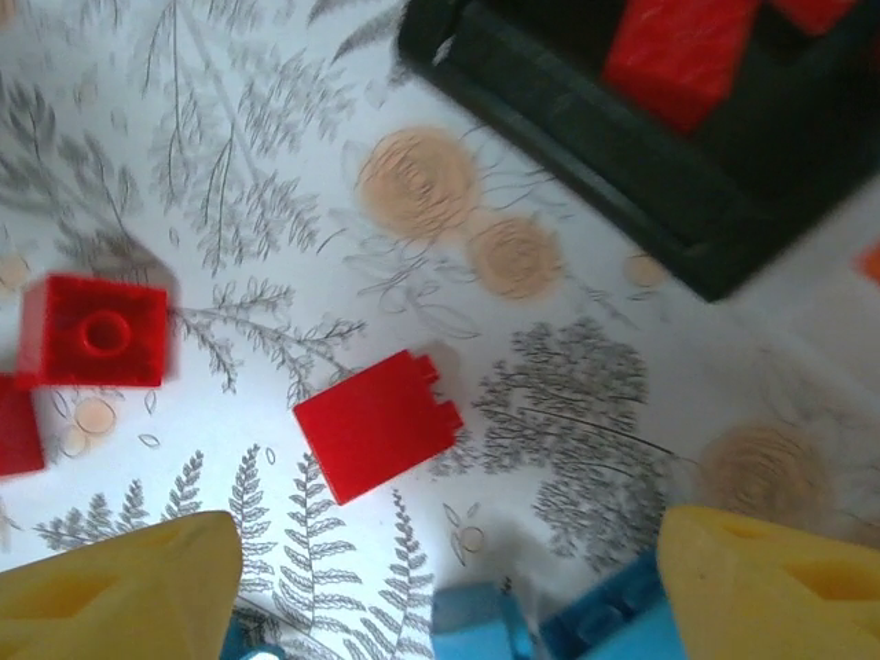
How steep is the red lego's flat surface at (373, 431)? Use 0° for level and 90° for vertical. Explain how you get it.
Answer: Normal (right, down, forward): x=-0.01, y=-0.16, z=-0.99
Up: x=-0.01, y=-0.15, z=-0.99
Result: 0 deg.
